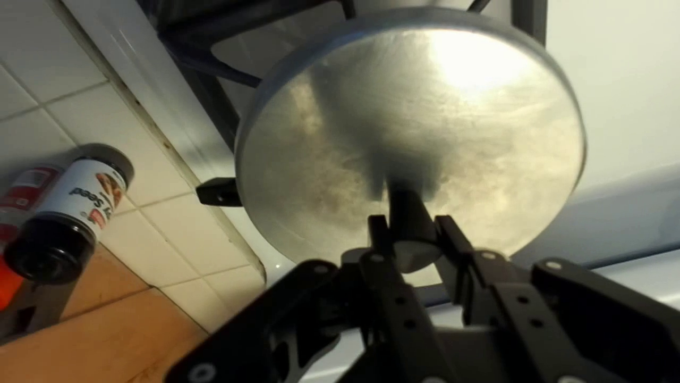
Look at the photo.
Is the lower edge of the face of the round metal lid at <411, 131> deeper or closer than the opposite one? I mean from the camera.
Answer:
Deeper.
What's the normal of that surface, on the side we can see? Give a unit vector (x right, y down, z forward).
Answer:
(-0.02, 0.65, -0.76)
